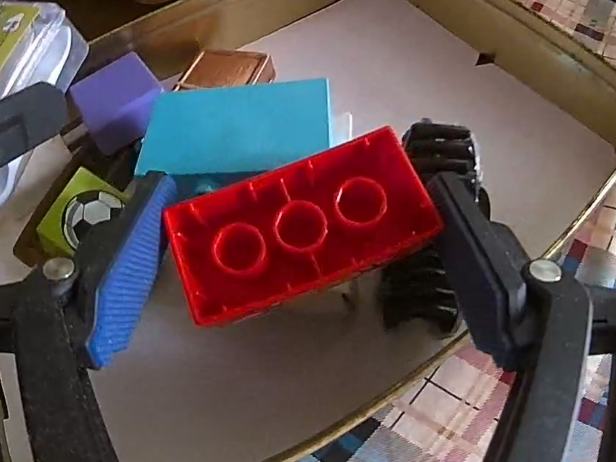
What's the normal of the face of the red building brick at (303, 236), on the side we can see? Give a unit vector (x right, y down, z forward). (-0.10, -0.21, -0.97)
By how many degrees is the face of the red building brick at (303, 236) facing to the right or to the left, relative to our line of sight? 6 degrees to the left.
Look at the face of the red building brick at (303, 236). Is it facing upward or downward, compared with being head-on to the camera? Upward.
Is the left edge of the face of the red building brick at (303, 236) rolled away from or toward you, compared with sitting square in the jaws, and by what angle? 7 degrees away from me.
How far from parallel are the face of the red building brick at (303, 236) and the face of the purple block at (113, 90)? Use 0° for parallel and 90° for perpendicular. 13 degrees.
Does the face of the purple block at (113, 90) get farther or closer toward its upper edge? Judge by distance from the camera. Farther.
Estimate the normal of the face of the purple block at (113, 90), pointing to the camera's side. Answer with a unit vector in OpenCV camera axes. (-0.07, -0.42, -0.90)
